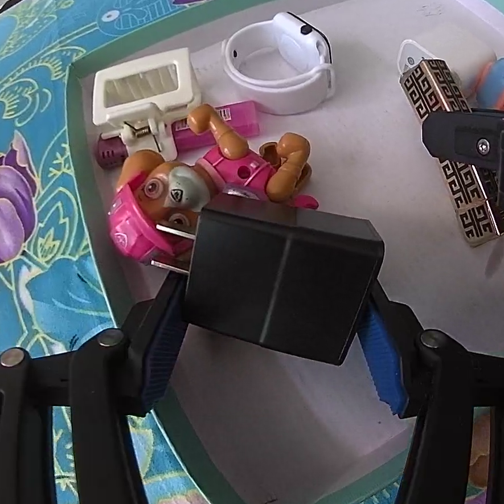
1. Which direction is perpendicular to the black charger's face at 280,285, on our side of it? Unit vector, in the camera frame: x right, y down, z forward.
[-0.19, 0.29, -0.94]
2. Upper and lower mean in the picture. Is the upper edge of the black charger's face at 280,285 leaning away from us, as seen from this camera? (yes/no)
No.
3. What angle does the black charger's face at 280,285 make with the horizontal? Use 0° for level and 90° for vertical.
35 degrees.
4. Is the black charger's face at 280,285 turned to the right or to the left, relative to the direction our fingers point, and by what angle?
To the left by 9 degrees.
